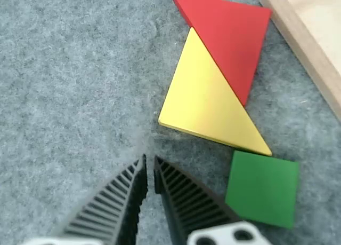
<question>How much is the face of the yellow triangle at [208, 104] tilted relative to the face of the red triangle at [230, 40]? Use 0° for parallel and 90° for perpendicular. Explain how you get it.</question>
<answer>Normal (right, down, forward): x=-0.08, y=-0.27, z=-0.96
Other normal: x=-0.12, y=-0.24, z=-0.96
Result: 3°</answer>
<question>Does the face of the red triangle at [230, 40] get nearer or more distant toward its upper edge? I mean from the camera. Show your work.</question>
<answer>Normal (right, down, forward): x=-0.12, y=-0.24, z=-0.96
Result: More distant</answer>
